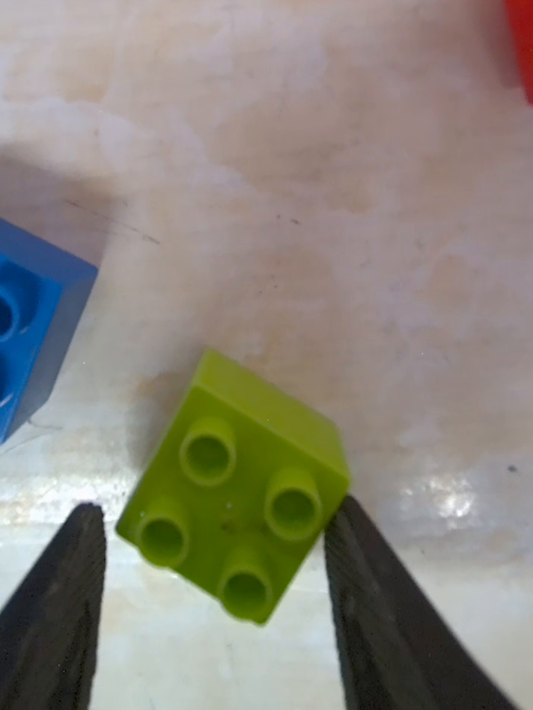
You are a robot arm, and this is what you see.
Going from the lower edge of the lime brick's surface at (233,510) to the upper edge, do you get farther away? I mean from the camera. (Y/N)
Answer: N
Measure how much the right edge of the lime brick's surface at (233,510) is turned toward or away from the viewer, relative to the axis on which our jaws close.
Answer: 5 deg toward the viewer
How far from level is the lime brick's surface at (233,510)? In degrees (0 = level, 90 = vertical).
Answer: 3 deg
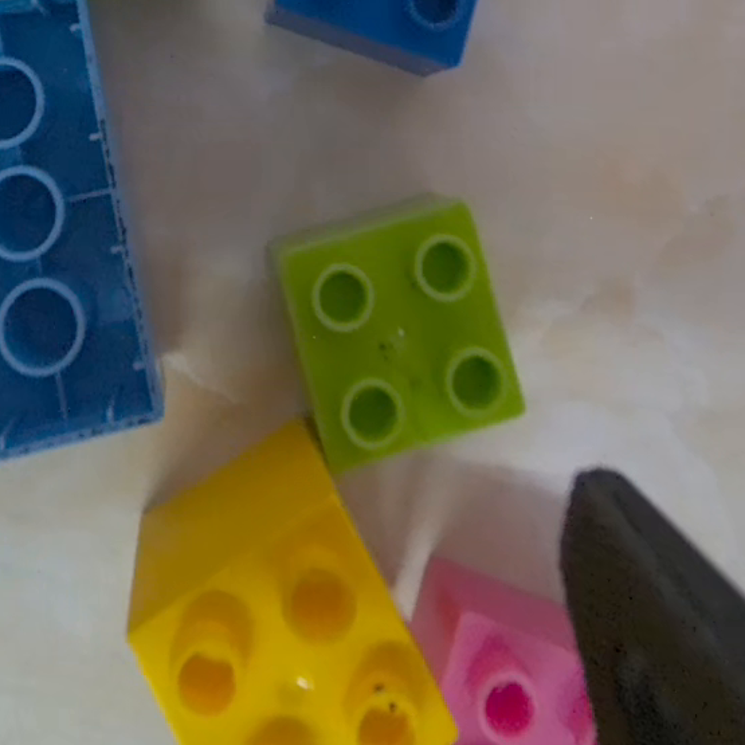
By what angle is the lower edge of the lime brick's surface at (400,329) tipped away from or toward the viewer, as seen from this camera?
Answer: 11 deg away from the viewer
